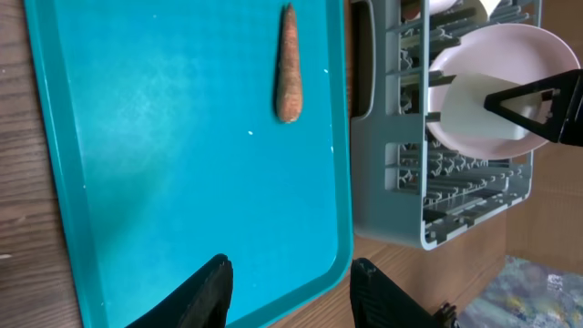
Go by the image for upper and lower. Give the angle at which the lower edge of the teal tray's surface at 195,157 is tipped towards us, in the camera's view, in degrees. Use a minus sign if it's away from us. -3
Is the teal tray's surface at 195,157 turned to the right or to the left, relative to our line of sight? right
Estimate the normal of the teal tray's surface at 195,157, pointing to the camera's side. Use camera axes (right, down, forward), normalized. (0.63, 0.06, -0.78)
